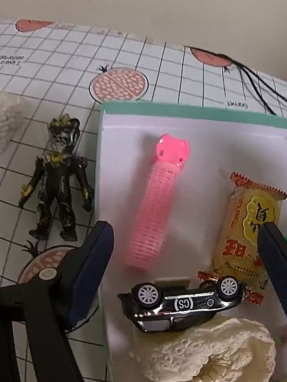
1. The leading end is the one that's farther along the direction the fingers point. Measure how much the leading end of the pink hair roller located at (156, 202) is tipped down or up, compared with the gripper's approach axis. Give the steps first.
Ends: upper (177, 137); lower (135, 267)
Axis, lower to upper (right, down, forward): (0.31, -0.86, 0.40)
Fingers: (0.14, -0.38, 0.91)
Result: 40° up
